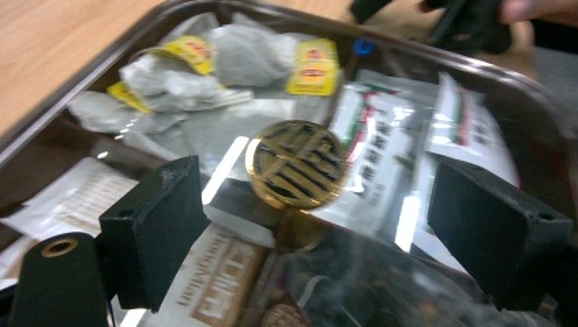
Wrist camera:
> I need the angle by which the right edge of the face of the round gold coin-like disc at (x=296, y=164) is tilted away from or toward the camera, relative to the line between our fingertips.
Away from the camera by 3 deg.
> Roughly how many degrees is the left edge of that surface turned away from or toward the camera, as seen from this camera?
Toward the camera by 4 deg.
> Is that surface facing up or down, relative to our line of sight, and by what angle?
Up by 29 deg.
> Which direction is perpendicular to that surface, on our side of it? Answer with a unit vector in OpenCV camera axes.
[0.04, -0.49, -0.87]
